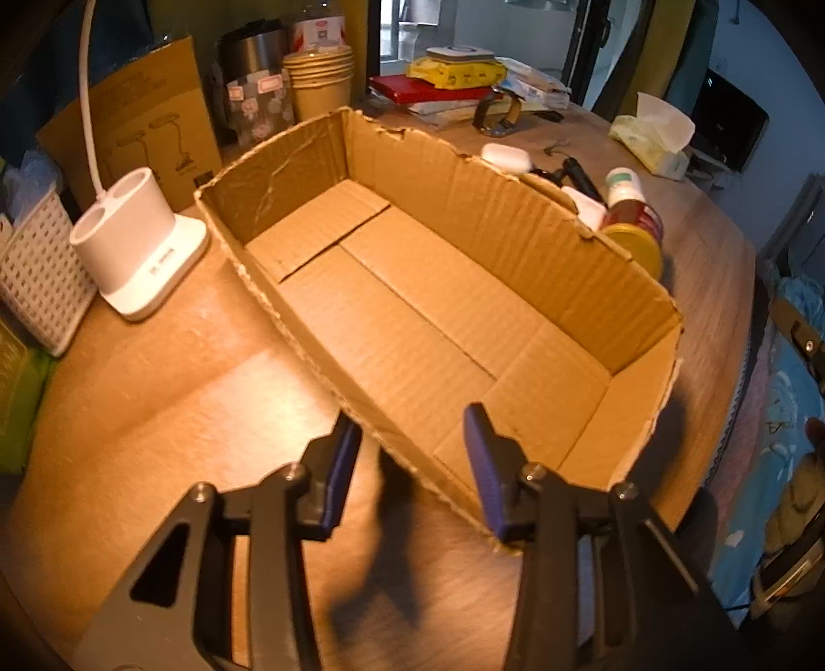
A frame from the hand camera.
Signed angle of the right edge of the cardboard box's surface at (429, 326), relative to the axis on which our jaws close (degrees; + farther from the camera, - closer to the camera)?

1

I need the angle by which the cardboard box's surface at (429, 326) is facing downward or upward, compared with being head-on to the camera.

28 deg upward

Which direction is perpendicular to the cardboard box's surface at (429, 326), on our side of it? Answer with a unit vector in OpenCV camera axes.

x=0.04, y=-0.45, z=-0.89

